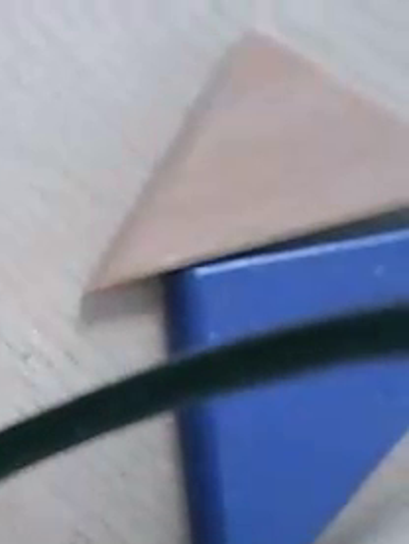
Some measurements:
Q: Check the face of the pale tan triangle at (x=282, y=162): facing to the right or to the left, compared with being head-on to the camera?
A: to the right
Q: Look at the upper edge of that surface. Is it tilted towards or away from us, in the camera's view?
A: away from us
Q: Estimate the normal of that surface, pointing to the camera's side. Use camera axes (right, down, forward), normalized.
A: [0.37, -0.15, -0.92]
